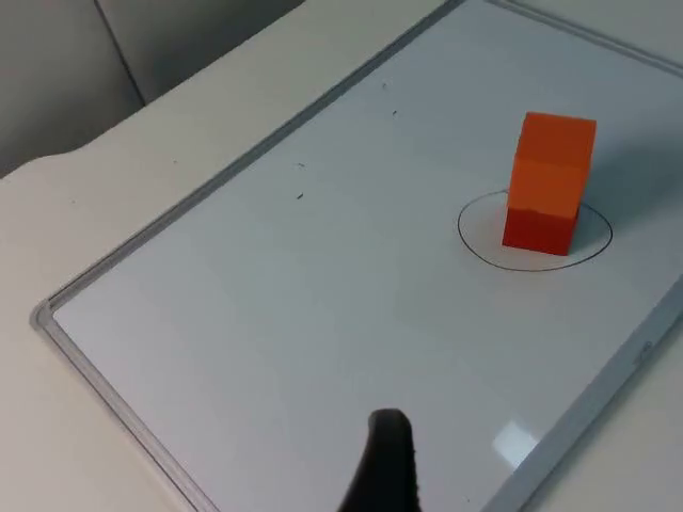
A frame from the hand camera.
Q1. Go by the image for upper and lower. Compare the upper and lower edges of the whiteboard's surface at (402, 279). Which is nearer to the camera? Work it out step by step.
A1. Normal (right, down, forward): (-0.14, -0.61, -0.78)
Result: Lower

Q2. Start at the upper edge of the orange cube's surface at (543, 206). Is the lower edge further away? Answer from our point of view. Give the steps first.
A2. Normal (right, down, forward): (-0.34, 0.77, -0.53)
Result: Yep

